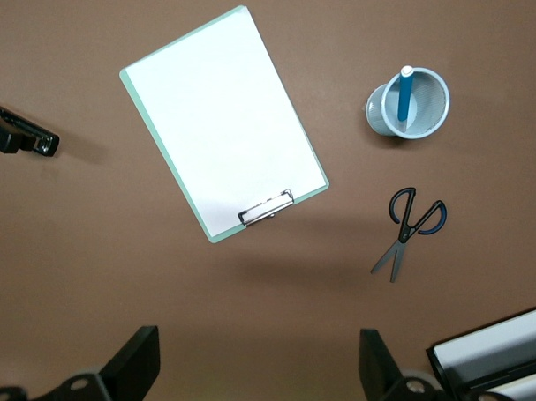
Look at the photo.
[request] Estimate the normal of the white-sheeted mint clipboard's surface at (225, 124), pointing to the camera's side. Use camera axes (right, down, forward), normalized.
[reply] x=-0.06, y=0.14, z=-0.99
